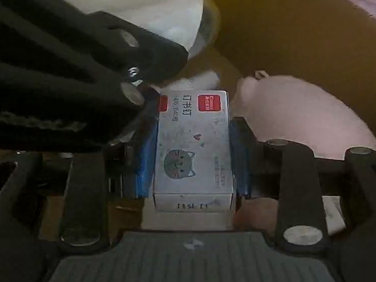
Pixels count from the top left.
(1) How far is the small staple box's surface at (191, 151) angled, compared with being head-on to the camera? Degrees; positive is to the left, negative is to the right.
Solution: 0
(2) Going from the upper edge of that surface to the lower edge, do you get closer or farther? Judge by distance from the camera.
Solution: Closer.
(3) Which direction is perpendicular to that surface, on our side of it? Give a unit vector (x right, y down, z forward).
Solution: [-0.01, -0.54, -0.84]
